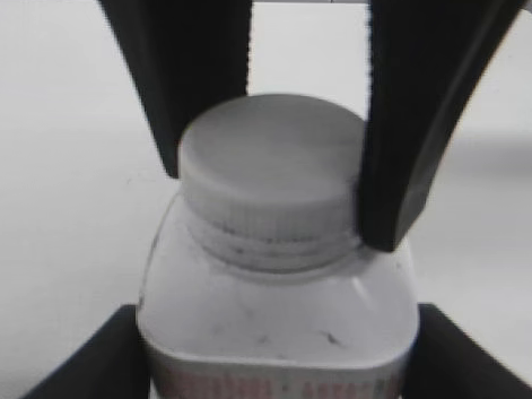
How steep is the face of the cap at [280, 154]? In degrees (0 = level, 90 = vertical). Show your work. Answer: Normal (right, down, forward): [0.03, -0.66, -0.75]
Up: [-0.01, -0.81, -0.59]
Result: 12 deg
